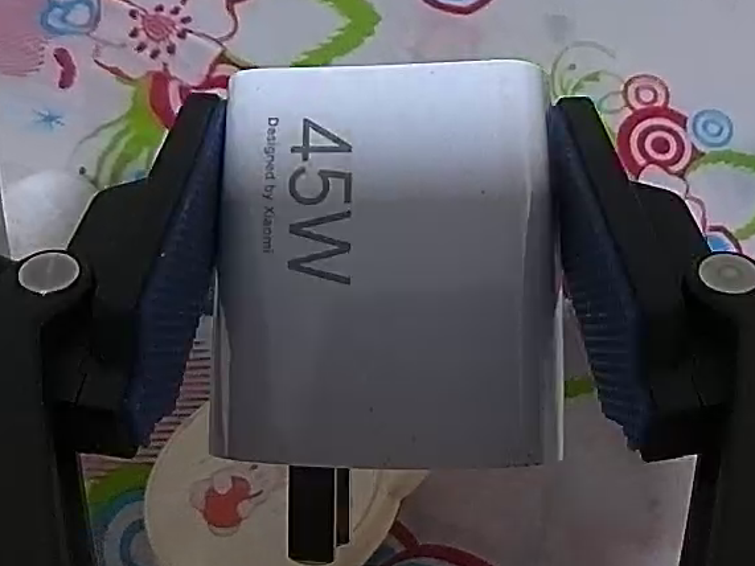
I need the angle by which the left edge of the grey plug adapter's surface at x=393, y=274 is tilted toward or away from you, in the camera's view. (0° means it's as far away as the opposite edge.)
away by 5 degrees
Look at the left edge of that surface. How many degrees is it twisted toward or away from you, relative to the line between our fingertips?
away by 6 degrees
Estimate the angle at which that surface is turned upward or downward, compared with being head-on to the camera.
up by 4 degrees
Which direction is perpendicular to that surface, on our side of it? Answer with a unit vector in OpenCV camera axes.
(-0.11, -0.06, -0.99)
